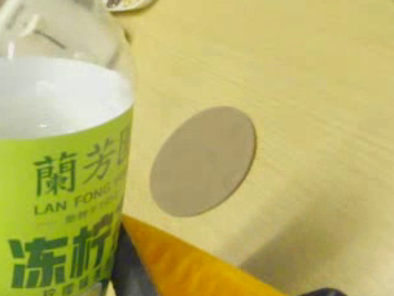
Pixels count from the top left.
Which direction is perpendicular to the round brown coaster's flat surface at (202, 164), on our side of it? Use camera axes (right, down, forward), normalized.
(-0.63, -0.43, -0.65)
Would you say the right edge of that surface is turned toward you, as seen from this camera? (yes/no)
yes
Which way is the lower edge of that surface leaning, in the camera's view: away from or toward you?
toward
